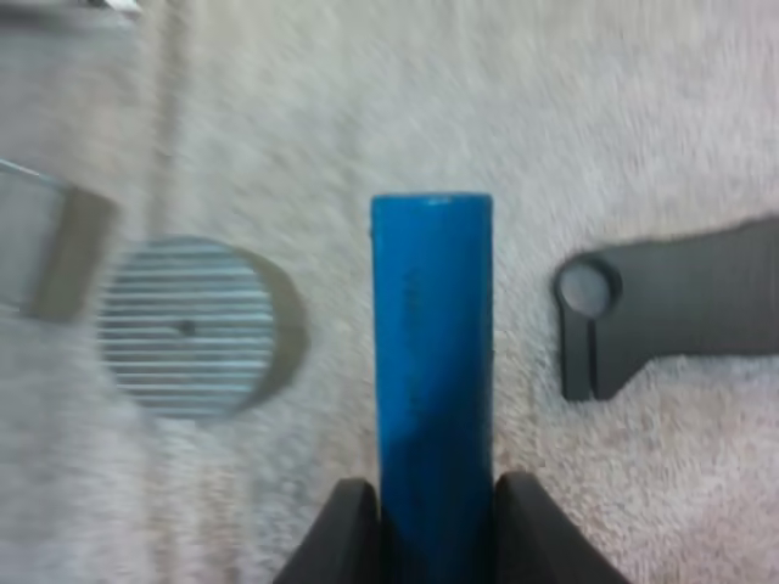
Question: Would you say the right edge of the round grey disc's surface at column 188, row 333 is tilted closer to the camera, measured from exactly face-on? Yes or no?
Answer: yes

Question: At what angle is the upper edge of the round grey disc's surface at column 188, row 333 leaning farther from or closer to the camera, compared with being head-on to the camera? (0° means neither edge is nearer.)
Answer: 4° closer

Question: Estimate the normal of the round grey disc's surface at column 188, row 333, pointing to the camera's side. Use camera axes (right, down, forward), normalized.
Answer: x=-0.18, y=0.00, z=-0.98

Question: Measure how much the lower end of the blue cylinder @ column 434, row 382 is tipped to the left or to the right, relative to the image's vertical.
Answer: 1° left

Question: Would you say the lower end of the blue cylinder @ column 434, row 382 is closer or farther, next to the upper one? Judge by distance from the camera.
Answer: farther

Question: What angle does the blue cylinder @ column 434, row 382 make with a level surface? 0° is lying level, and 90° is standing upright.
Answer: 10°

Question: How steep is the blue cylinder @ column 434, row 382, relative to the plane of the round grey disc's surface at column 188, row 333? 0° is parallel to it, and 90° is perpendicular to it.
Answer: 8°

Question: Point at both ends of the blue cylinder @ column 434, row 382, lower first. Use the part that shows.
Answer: column 432, row 583 and column 436, row 194

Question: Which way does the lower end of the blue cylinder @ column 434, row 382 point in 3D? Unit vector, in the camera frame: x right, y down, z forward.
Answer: x=0.00, y=0.99, z=0.14

